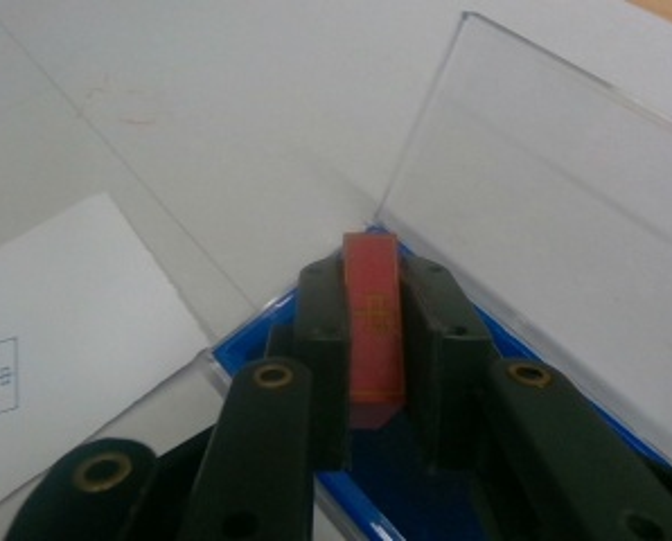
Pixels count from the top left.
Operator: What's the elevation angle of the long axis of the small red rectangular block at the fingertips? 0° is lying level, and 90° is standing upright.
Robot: 6°.
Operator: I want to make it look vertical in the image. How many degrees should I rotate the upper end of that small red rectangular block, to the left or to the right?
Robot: Turn it right by 2°.
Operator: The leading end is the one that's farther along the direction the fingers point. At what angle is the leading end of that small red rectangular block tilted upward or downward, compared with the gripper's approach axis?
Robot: Up by 47°.
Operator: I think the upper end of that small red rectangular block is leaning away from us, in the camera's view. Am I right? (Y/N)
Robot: Y
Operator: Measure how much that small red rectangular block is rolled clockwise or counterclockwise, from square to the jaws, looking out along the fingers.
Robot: 0°.
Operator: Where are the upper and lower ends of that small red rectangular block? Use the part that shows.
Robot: column 372, row 233 and column 379, row 427
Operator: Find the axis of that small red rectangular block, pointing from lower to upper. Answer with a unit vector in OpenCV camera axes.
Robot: [0.00, -0.91, 0.42]
